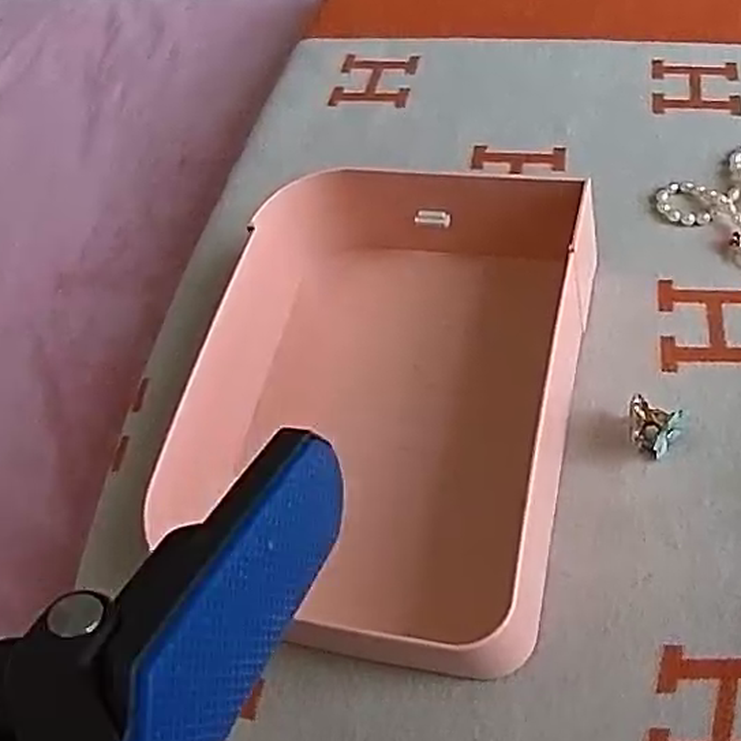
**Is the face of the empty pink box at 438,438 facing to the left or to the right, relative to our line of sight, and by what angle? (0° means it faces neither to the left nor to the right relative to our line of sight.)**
to the left by 14°

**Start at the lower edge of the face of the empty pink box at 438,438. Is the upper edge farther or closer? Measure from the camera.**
farther

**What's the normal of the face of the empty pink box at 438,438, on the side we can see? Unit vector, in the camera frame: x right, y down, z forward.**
[-0.27, -0.52, -0.81]

